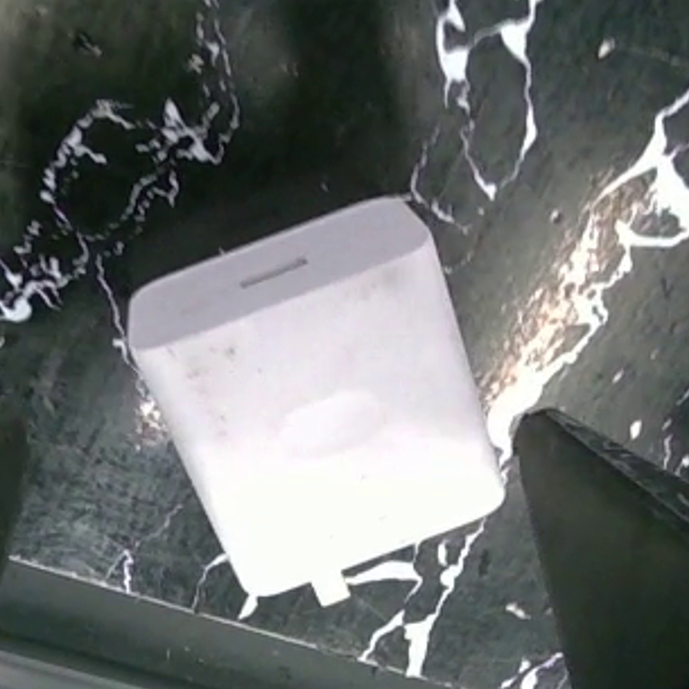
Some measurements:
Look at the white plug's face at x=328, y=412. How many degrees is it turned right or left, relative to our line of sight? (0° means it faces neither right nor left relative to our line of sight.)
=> 13° right
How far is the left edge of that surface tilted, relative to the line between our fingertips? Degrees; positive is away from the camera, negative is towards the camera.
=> -9
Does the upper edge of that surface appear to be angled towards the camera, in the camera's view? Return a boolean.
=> true
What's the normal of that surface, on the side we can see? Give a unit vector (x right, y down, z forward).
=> (0.21, 0.43, -0.88)
